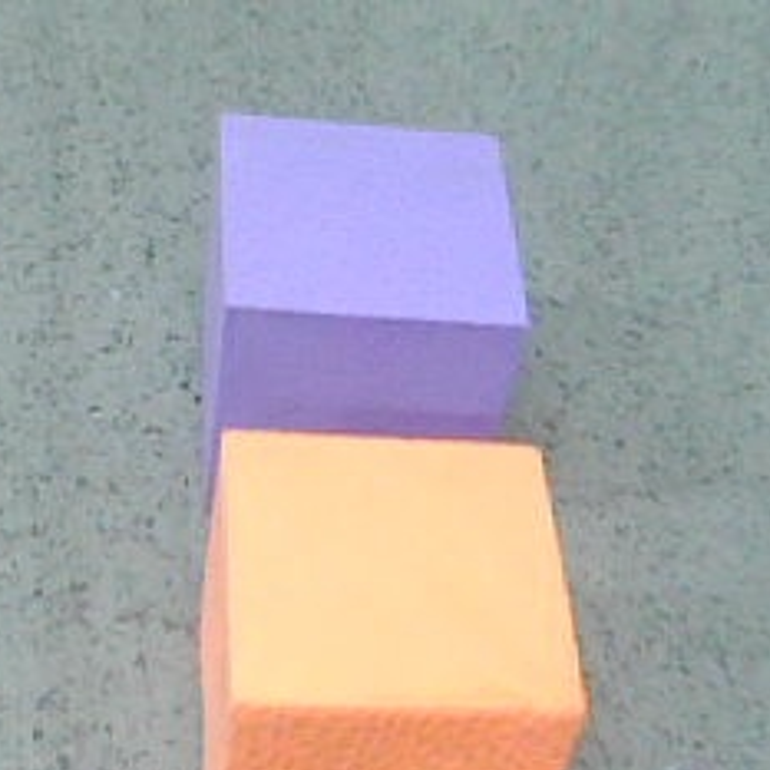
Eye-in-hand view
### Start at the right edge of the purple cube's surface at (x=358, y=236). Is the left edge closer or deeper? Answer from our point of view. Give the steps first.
Normal (right, down, forward): x=0.14, y=-0.72, z=-0.68
Result: closer

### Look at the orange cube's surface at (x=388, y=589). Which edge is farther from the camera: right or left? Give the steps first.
Normal (right, down, forward): x=0.13, y=-0.72, z=-0.68
Result: right

